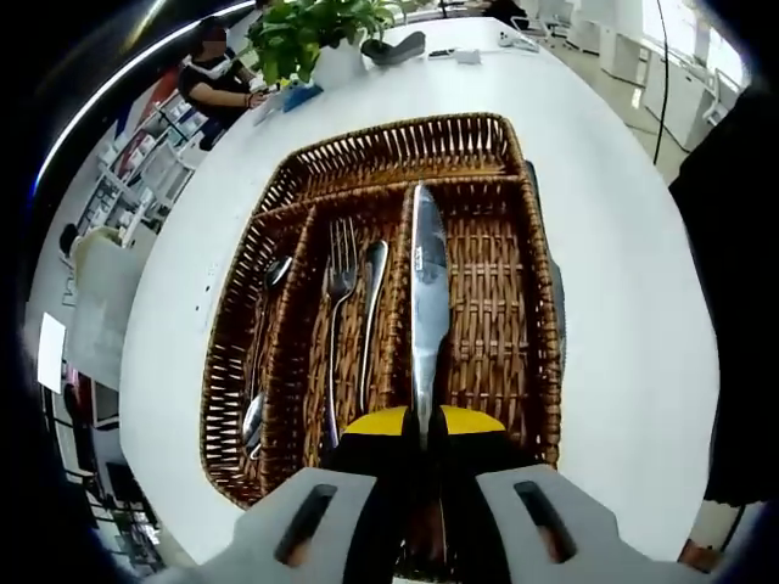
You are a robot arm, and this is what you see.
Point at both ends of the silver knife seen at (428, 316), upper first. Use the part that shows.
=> (431, 183) and (422, 449)
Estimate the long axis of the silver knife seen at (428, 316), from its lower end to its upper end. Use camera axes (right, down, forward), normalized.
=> x=0.07, y=-0.95, z=0.31
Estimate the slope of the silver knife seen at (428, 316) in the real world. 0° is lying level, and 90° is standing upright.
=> 5 degrees.
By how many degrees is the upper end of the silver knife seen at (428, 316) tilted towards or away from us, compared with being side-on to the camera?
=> 17 degrees away.
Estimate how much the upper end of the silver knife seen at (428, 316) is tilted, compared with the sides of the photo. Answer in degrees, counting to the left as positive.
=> -2
